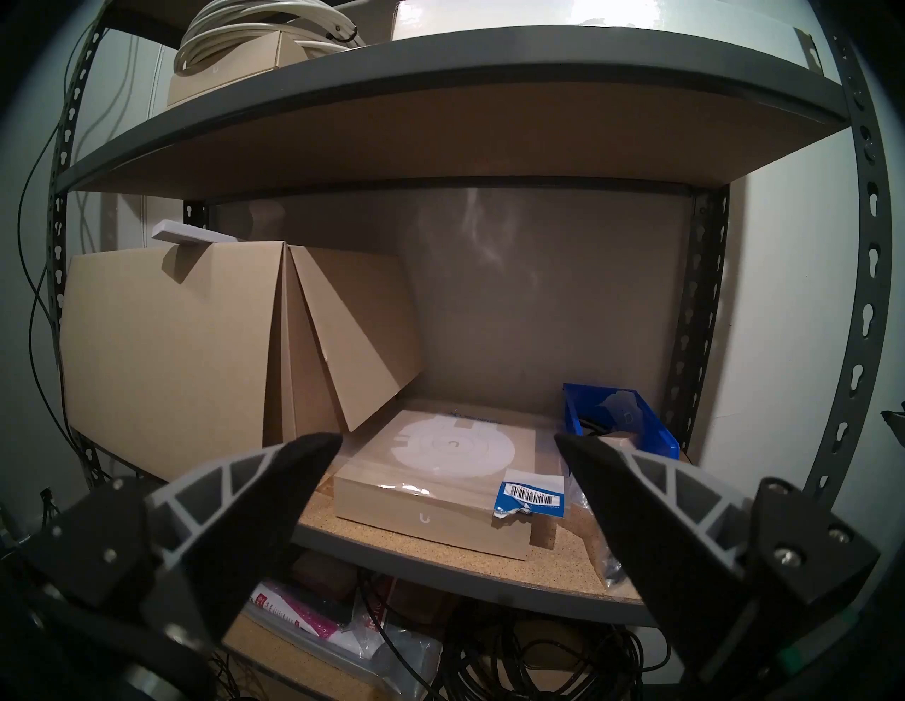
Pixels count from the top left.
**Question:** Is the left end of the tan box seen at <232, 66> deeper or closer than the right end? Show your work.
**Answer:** Ends: left <163, 98>; right <302, 40>
Axis, right to left (right, down, forward): (-0.97, -0.06, 0.23)
Result: deeper

